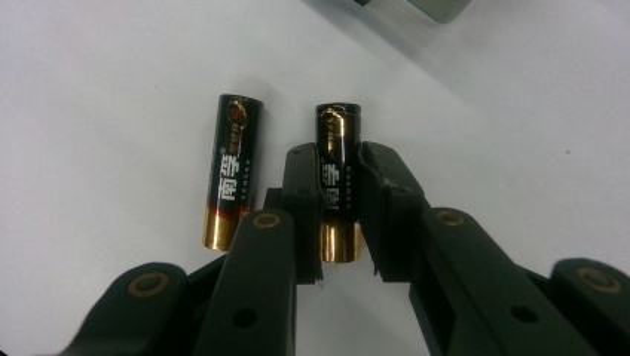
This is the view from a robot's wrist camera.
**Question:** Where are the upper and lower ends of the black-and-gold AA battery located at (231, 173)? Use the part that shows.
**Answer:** (242, 96) and (219, 250)

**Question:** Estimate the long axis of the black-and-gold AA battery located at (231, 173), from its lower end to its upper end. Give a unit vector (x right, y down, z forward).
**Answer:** [0.18, -0.98, -0.12]

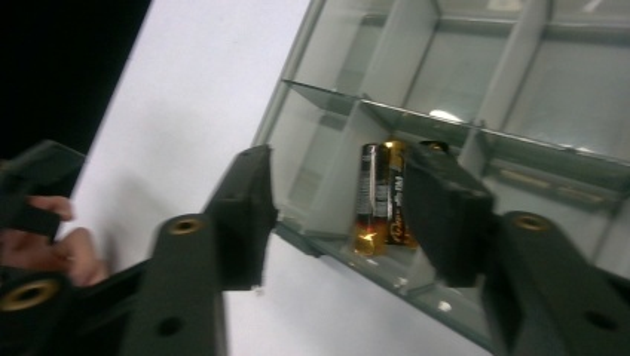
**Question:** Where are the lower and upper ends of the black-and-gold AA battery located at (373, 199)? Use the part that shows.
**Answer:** (371, 255) and (374, 144)

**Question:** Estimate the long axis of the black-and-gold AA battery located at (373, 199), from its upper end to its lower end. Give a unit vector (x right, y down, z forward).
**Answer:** [-0.04, 1.00, -0.08]

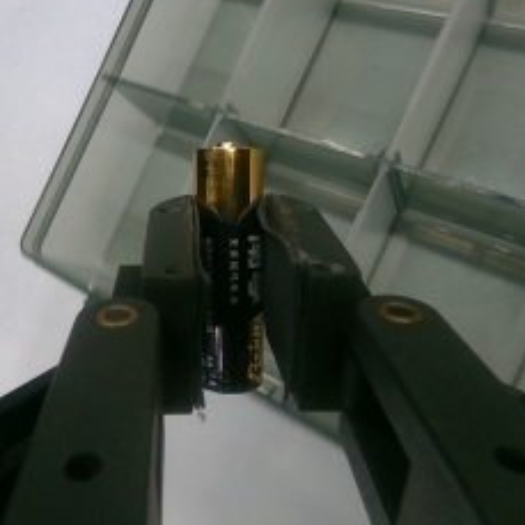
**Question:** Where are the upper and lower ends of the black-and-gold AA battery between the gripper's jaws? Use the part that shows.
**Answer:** (228, 143) and (239, 390)

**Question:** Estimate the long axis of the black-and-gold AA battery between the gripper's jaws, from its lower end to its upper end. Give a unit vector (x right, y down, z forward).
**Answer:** [-0.03, -0.98, -0.17]

